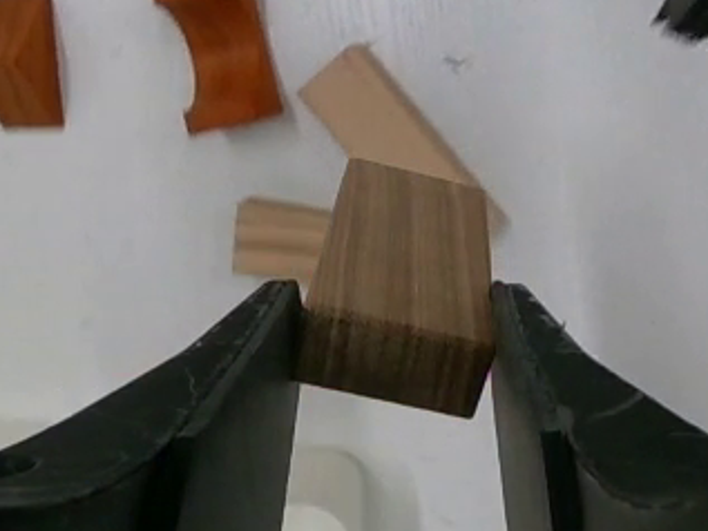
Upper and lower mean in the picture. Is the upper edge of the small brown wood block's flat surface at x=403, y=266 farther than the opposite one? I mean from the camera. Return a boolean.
True
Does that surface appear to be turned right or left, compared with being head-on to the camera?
Right
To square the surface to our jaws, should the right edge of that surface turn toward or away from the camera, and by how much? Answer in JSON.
{"turn": "toward", "degrees": 12}
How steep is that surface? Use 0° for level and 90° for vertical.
76 degrees
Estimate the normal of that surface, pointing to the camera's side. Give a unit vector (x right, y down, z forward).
(0.16, -0.84, -0.52)
